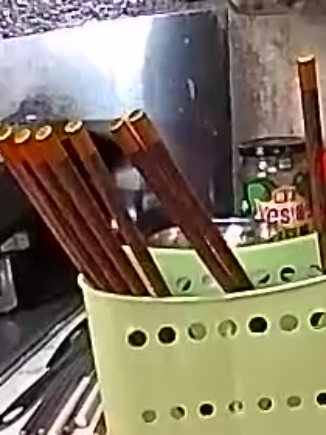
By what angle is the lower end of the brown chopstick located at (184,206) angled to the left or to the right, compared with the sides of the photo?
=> to the right by 35°
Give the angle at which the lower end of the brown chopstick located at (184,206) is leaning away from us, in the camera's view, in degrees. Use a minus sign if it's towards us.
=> 35
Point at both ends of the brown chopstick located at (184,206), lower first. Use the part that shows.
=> (245,295) and (123,117)
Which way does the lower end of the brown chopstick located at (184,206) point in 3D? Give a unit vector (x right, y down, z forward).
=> (0.48, 0.67, 0.56)
